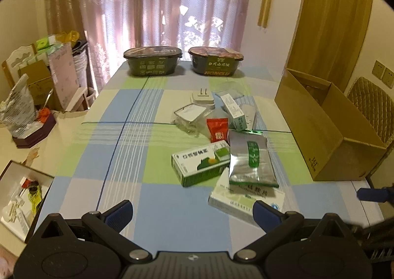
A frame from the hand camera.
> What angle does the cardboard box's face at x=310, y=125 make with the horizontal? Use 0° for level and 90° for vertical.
88 degrees
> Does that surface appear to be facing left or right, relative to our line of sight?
left
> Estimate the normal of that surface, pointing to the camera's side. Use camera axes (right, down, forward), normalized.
x=-1.00, y=-0.04, z=-0.03
